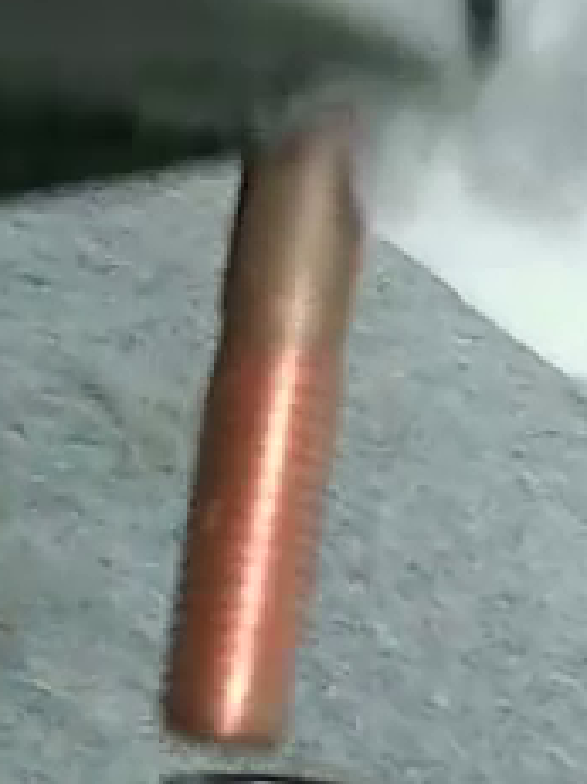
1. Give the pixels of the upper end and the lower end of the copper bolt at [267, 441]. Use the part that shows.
[320, 116] and [217, 744]
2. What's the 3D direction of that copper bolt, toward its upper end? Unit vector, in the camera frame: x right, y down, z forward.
(0.17, -0.97, 0.18)
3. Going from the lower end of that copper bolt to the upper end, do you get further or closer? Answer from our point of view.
further
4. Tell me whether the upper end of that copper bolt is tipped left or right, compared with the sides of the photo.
right
